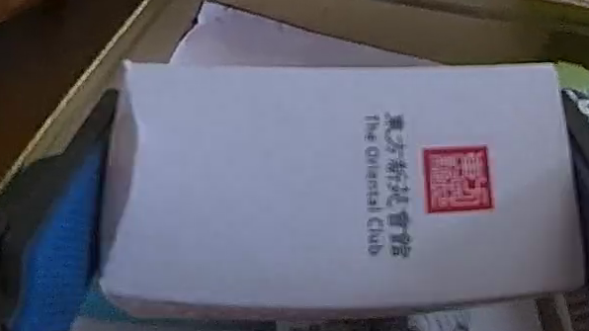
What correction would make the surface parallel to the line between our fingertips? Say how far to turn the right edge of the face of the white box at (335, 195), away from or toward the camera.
0°.
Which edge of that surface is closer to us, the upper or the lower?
Lower.
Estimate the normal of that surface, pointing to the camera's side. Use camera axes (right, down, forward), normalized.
[-0.04, -0.24, -0.97]
